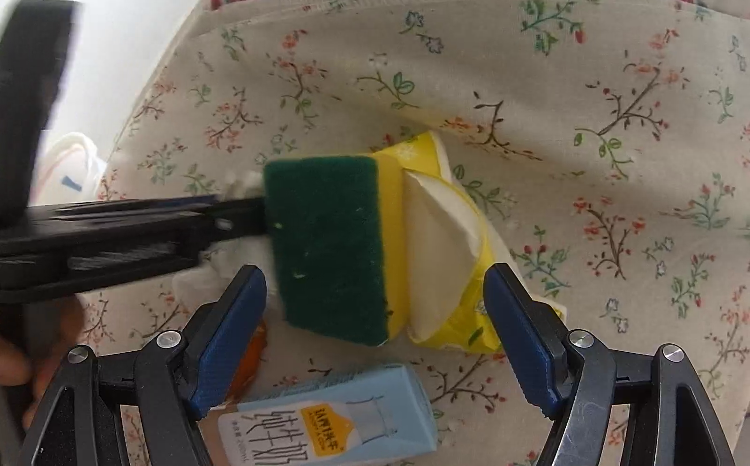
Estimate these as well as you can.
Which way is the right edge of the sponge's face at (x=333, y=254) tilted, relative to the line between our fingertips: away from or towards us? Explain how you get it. Normal (right, down, forward): [-0.35, 0.24, -0.91]
Line between the fingertips: [1.00, 0.00, -0.02]
Result: towards us
